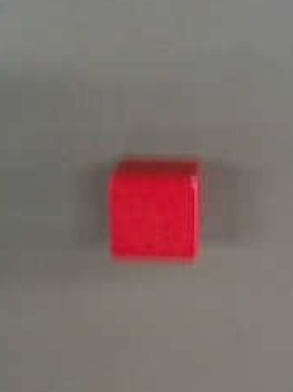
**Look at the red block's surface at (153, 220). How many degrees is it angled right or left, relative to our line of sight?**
6° left

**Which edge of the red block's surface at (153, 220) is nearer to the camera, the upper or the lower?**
upper

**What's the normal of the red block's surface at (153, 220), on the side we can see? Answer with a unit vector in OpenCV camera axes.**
(-0.11, 0.26, -0.96)

